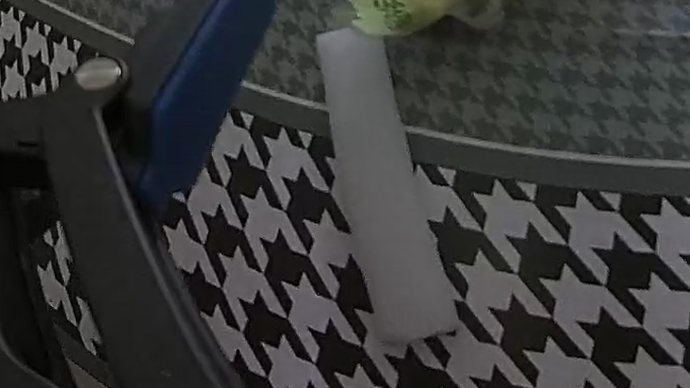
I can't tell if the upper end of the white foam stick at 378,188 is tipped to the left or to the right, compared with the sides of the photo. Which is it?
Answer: To the left.
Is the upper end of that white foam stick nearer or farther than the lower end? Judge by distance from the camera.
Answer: Farther.
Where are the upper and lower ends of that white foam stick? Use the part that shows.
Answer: 345,28 and 422,342
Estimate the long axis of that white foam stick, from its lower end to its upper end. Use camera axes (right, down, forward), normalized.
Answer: [-0.16, -0.95, 0.28]
